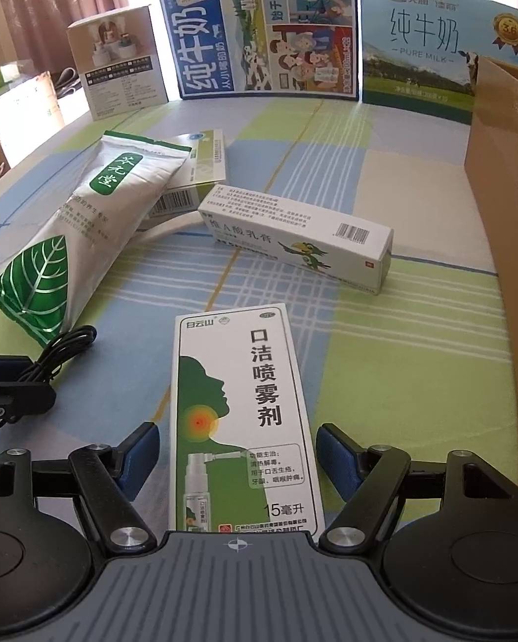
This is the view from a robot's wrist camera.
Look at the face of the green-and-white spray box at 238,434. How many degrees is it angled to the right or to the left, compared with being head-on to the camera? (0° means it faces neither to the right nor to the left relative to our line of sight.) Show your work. Normal (right, down, forward): x=-0.01, y=-0.76, z=-0.64
Result: 3 deg left.
